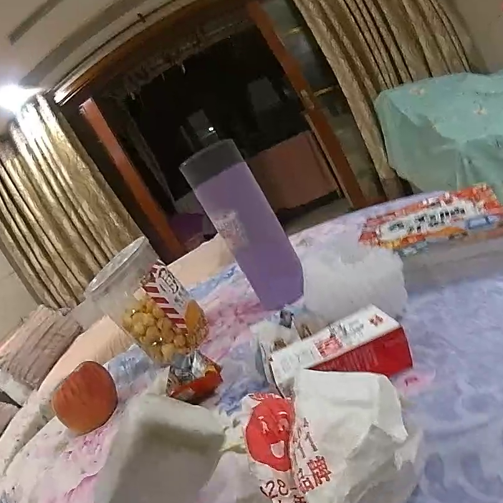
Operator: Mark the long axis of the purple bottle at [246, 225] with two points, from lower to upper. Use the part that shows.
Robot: [290, 303] and [203, 149]
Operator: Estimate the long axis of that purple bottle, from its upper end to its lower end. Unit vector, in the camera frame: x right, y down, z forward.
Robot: [0.48, 0.86, 0.17]
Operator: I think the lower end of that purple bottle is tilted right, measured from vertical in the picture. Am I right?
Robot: Yes.
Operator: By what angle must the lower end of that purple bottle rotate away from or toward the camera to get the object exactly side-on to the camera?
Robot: Turn it toward the camera by 6°.
